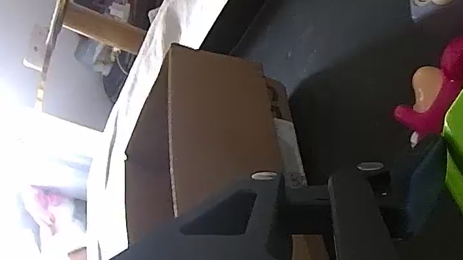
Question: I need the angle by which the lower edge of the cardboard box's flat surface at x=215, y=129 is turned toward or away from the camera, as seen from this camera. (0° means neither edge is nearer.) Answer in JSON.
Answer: {"direction": "toward", "degrees": 34}

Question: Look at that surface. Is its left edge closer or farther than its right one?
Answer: closer

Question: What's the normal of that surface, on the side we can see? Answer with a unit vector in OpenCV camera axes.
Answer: x=0.32, y=-0.53, z=-0.79

